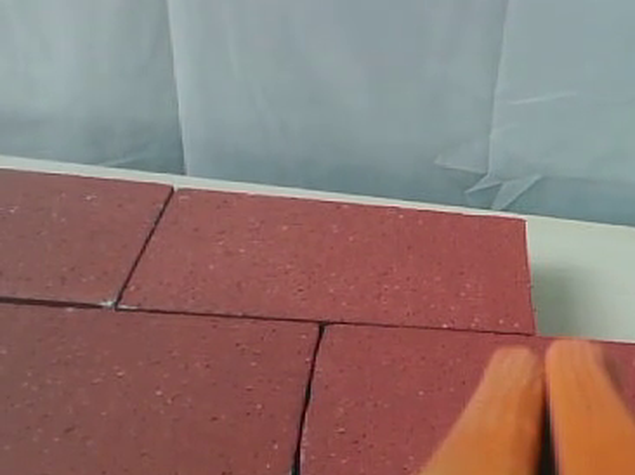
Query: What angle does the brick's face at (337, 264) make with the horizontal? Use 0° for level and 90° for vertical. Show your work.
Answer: Normal (right, down, forward): [0.02, -0.78, -0.63]
Up: [0.02, -0.78, -0.63]
Result: 0°
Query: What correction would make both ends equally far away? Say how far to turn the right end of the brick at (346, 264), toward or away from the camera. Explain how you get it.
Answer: Ends: right (537, 280); left (131, 246)
Axis, left to right (right, down, forward): [0.99, 0.10, -0.10]
Result: turn it away from the camera by 4°
